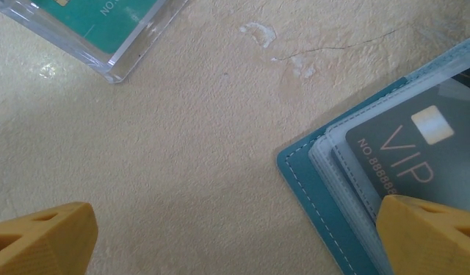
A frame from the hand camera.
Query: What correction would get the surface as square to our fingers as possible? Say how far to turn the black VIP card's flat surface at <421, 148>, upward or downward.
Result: Turn it down by 35 degrees.
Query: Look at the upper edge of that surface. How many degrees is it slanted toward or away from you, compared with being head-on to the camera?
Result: Away by 2 degrees.
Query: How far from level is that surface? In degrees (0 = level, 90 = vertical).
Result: 4 degrees.
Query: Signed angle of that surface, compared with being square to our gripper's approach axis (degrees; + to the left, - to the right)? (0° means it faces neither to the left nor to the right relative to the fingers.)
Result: 13
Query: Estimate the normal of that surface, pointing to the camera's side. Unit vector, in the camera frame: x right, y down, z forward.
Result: x=-0.18, y=-0.06, z=-0.98
